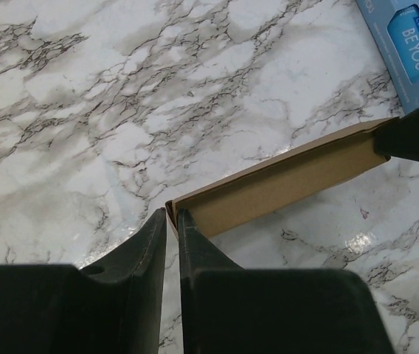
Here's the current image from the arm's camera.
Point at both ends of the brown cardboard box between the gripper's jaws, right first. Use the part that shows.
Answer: (404,129) and (172,227)
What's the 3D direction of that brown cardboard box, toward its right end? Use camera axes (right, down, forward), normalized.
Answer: x=0.91, y=-0.38, z=0.15
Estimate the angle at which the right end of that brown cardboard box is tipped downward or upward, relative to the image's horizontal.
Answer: 23 degrees up
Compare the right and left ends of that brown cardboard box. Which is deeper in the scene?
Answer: right
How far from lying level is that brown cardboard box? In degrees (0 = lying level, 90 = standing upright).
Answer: 3 degrees
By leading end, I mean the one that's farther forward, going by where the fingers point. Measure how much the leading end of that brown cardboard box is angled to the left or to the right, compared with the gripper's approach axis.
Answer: 70 degrees right
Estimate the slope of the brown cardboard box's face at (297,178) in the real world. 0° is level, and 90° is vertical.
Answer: 20 degrees
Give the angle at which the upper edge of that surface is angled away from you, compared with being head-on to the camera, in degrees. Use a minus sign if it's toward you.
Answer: -5
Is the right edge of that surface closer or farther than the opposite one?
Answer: farther
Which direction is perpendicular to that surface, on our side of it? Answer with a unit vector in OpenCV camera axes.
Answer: x=0.18, y=0.07, z=-0.98
